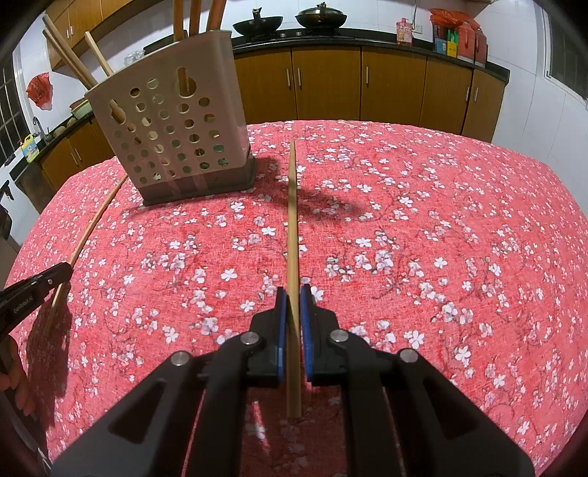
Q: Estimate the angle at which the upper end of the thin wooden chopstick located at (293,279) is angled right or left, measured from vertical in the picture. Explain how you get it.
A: Ends: upper (292,139); lower (294,417)
Result: 0 degrees
